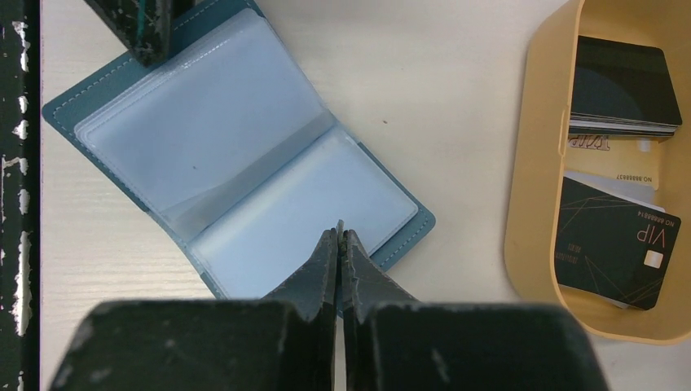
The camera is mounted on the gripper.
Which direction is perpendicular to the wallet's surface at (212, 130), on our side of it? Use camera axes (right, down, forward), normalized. [0.34, 0.09, -0.94]
